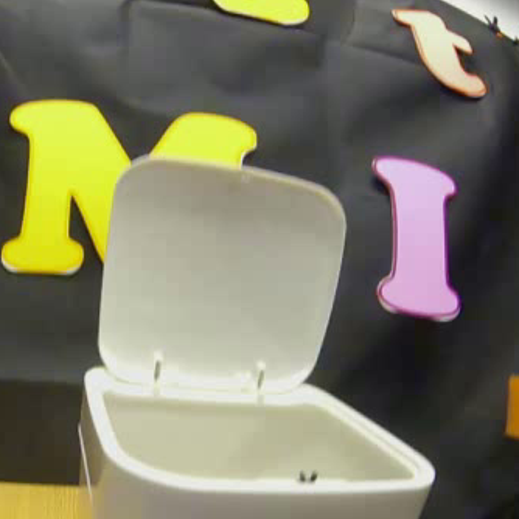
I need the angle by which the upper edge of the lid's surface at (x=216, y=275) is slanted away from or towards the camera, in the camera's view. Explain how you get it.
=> Normal (right, down, forward): [0.39, 0.03, -0.92]
Result: 4 deg towards
